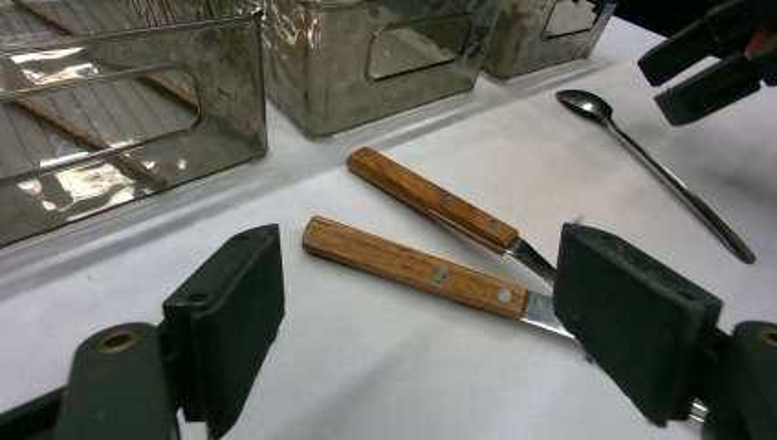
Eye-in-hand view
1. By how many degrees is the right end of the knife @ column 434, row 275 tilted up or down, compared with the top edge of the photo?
18 degrees down.
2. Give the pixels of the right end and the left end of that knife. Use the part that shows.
column 576, row 322 and column 304, row 232
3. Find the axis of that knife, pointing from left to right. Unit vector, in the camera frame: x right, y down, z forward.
x=0.95, y=0.30, z=-0.13
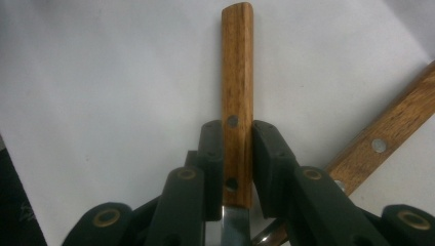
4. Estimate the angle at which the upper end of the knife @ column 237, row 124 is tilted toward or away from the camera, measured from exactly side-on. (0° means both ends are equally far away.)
8 degrees away.
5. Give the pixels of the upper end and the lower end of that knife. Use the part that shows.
column 237, row 2 and column 237, row 245
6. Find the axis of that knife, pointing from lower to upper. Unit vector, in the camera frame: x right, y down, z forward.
x=0.01, y=-0.99, z=0.11
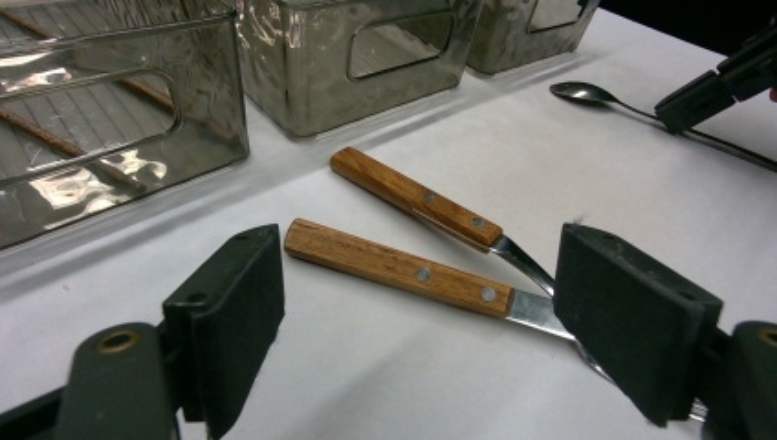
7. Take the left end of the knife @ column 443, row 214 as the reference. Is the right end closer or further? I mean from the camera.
Closer.
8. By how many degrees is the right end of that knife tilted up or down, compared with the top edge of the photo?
29 degrees down.
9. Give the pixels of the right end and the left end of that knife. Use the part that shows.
column 561, row 280 and column 333, row 153
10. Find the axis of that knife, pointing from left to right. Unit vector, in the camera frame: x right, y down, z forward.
x=0.78, y=0.47, z=-0.40
